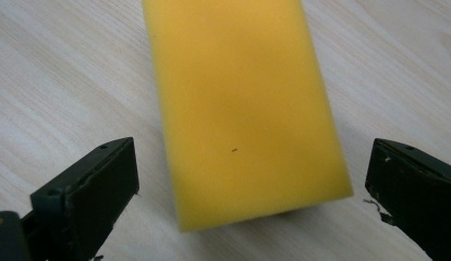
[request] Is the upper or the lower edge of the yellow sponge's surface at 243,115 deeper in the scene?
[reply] upper
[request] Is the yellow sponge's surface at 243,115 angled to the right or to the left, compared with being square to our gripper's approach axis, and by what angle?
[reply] right by 1°
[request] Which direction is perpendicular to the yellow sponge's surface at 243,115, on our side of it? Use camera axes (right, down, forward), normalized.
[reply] x=0.01, y=-0.16, z=-0.99
